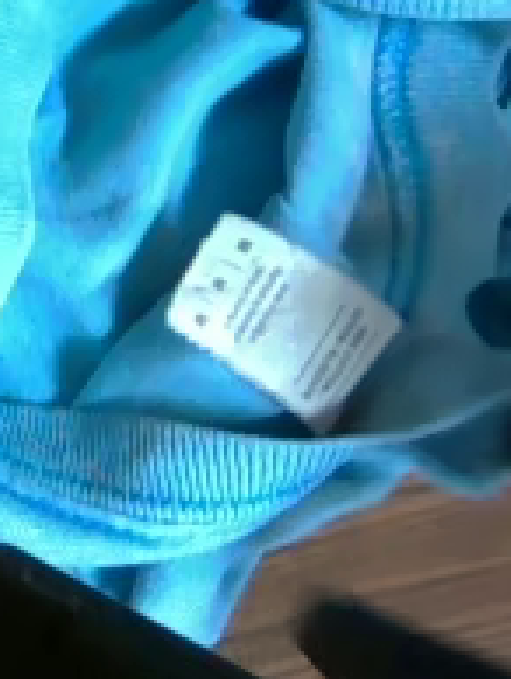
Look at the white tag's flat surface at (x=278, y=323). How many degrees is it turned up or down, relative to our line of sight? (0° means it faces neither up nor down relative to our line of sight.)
9° down

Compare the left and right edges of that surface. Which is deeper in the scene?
Right

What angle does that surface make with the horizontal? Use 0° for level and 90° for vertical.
25°

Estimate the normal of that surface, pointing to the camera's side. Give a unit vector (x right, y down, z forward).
[0.32, 0.15, -0.93]

